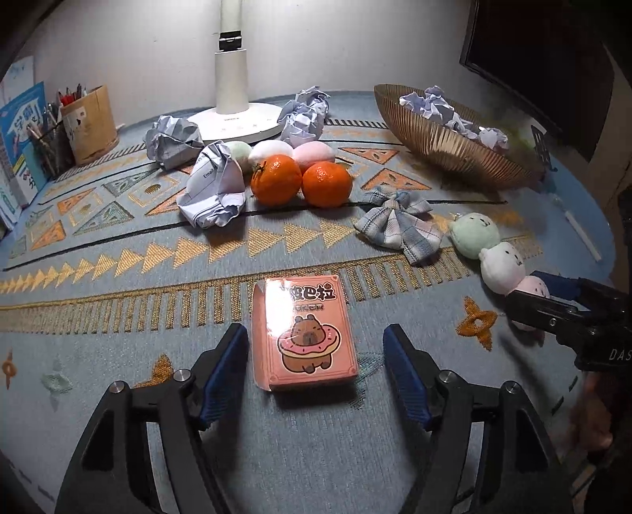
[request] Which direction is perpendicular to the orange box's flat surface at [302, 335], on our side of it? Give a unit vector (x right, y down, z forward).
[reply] (0.11, -0.58, -0.81)
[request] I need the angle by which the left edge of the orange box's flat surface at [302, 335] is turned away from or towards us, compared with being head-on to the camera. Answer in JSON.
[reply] {"direction": "towards", "degrees": 4}
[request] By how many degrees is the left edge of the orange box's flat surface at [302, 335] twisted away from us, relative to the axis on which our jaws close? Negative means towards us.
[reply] -5
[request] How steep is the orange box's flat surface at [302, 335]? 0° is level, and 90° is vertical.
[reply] 4°
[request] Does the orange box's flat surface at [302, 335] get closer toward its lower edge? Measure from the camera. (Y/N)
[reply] Y
